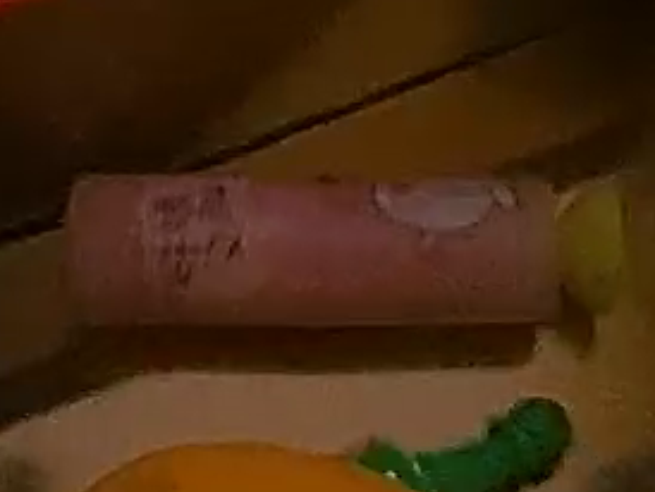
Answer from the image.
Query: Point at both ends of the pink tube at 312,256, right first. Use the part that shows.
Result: 560,258 and 65,248
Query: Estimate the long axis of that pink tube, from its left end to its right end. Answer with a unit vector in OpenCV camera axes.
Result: [1.00, 0.02, 0.08]
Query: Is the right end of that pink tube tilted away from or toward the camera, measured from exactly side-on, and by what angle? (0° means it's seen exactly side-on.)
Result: Away from the camera by 4 degrees
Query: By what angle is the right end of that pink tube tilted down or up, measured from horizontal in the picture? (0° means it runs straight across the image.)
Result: Down by 1 degree
